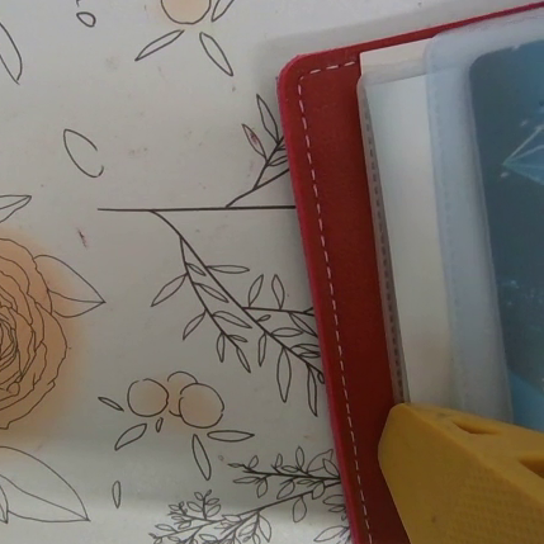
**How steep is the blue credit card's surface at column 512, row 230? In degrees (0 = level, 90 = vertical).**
15 degrees.

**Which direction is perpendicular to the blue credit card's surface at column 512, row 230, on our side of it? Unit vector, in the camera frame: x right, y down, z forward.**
x=-0.07, y=0.20, z=-0.98

